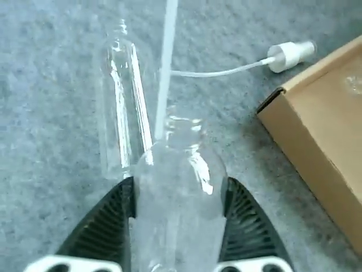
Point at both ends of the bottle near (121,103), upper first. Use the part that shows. (116,19) and (125,179)
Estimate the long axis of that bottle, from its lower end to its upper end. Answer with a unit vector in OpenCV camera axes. x=-0.12, y=-0.94, z=0.31
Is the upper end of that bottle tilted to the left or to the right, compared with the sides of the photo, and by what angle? Left by 3 degrees.
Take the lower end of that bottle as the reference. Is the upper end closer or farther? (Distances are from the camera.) Farther.
